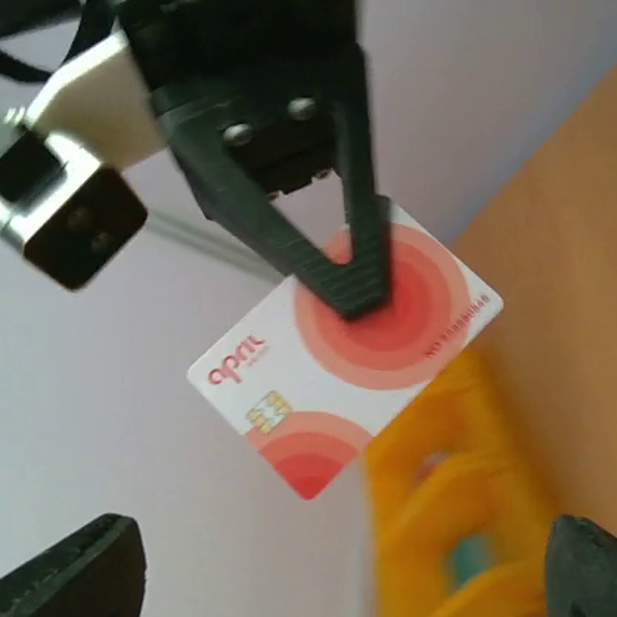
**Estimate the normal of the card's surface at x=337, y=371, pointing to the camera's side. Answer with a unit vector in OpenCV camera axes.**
[-0.02, -0.24, -0.97]

